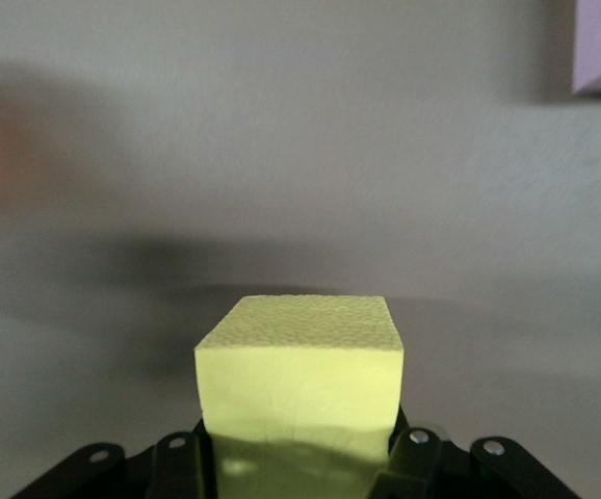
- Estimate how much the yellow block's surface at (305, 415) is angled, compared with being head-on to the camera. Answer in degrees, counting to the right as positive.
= -6
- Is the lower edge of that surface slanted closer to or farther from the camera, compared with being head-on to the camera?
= Farther
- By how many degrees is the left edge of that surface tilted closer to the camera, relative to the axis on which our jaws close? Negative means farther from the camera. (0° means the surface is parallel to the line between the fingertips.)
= -2
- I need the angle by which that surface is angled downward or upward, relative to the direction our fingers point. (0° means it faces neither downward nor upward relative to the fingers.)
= 5 deg down
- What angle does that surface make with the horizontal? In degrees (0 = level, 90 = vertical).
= 8 deg
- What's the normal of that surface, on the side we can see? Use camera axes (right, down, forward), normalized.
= x=-0.11, y=0.19, z=-0.98
